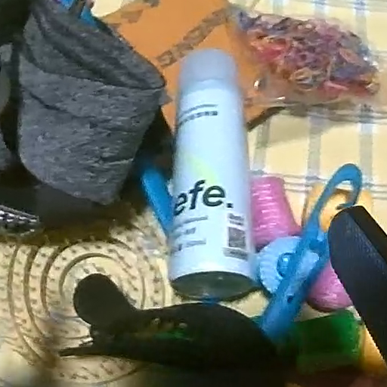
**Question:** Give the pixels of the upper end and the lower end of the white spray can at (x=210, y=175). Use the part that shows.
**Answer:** (x=205, y=49) and (x=211, y=300)

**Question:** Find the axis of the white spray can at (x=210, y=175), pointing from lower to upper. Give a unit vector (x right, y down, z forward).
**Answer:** [0.00, -0.86, 0.51]

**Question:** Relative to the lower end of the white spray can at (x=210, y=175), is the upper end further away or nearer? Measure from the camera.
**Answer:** Further away.

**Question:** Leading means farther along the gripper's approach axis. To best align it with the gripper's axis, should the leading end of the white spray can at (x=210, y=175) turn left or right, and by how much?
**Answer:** Turn it left by 5 deg.

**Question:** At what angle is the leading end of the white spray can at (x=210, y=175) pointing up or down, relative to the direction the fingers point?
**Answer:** Up by 30 deg.

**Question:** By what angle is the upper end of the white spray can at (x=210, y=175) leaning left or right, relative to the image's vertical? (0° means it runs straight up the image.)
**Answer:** Left by 1 deg.

